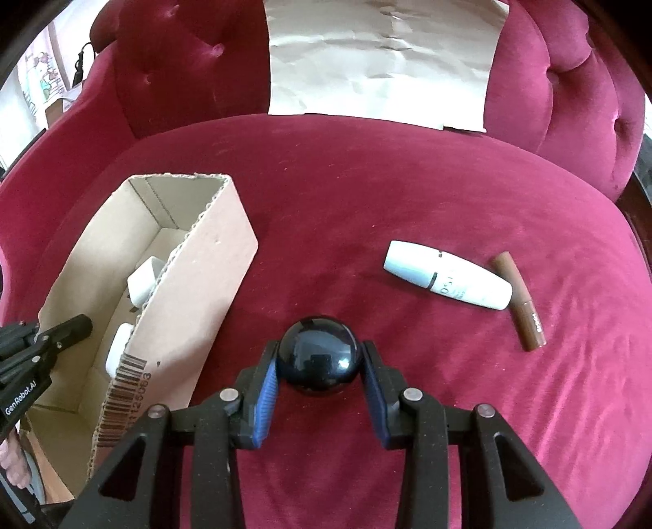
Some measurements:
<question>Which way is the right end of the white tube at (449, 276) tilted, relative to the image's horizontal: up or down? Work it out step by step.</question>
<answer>Ends: right (509, 299); left (386, 255)
Result: Down.</answer>
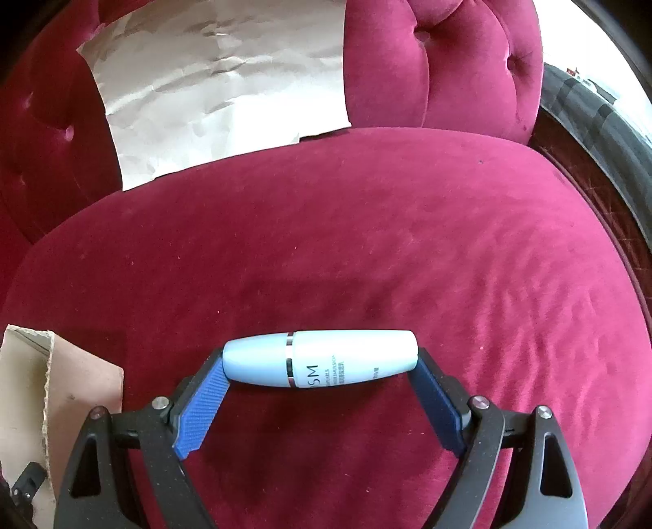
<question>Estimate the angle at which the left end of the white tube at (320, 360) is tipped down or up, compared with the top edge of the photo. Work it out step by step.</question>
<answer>Ends: left (223, 361); right (418, 350)
Result: Down by 3°.</answer>
